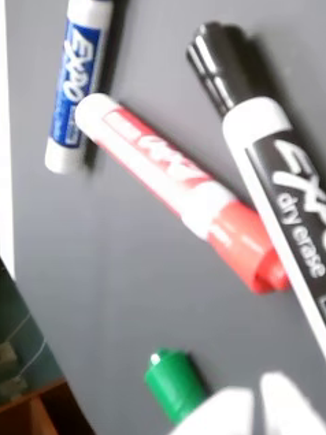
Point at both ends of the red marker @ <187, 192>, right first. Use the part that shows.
<291, 282> and <82, 101>

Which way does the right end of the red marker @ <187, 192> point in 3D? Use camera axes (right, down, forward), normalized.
[0.50, 0.50, -0.71]

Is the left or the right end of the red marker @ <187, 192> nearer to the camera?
The right end

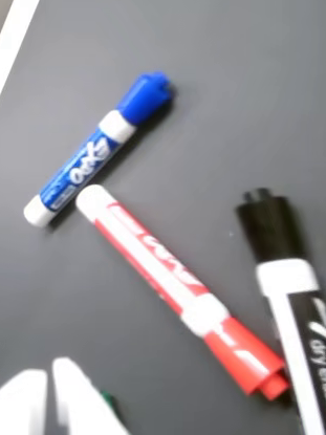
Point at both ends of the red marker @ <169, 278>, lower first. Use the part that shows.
<280, 393> and <83, 190>

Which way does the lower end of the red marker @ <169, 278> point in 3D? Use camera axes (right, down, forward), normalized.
[0.64, 0.59, -0.50]

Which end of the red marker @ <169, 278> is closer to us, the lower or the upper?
The lower end

